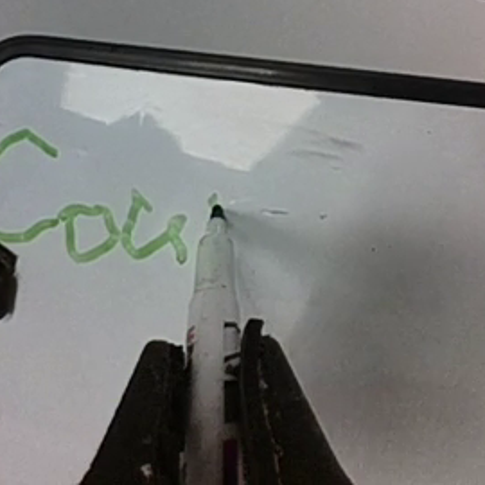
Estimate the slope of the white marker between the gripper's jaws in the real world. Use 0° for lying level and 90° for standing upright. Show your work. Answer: Ends: lower (x=209, y=484); upper (x=217, y=205)
Axis, upper to lower (right, down, forward): x=0.03, y=0.44, z=-0.90
Up: x=0.00, y=-0.57, z=-0.82
Result: 29°
